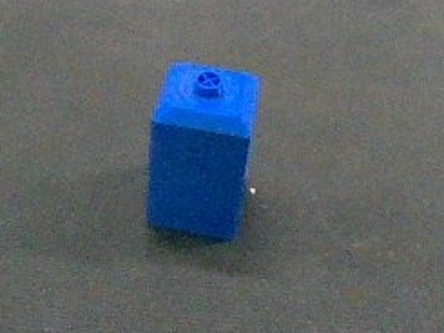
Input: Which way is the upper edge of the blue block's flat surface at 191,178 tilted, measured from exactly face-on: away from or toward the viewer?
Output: toward the viewer
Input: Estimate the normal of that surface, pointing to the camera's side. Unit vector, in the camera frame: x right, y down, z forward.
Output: (-0.13, 0.67, -0.73)
